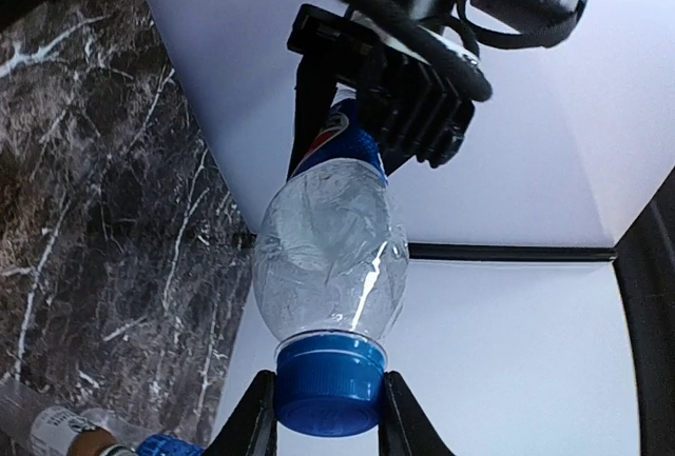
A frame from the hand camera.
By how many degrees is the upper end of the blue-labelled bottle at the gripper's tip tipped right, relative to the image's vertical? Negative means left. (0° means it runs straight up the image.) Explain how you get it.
Ends: upper (345, 89); lower (318, 436)
Result: 4
